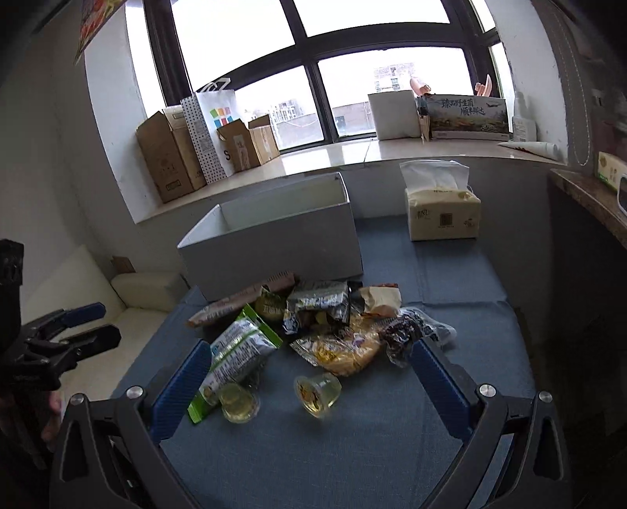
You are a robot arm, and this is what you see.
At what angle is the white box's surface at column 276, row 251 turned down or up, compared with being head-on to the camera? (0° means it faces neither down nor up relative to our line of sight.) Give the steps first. Normal (right, down, forward): [-0.01, 0.52, -0.85]
Result: 31 degrees down
